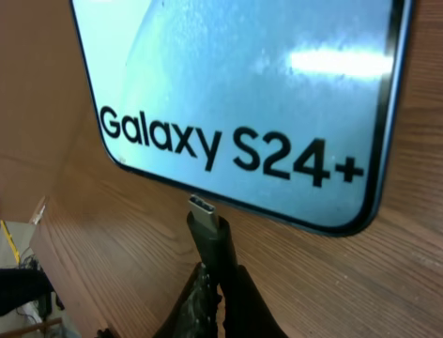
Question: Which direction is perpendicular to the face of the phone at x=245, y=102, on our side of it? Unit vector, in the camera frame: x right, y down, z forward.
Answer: x=-0.58, y=0.33, z=-0.74

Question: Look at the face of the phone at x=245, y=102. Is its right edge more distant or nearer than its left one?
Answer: Nearer.

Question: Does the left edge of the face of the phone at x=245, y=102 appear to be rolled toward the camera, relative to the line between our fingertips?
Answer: No.

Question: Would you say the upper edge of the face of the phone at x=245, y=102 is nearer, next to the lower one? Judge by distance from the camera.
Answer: Yes.

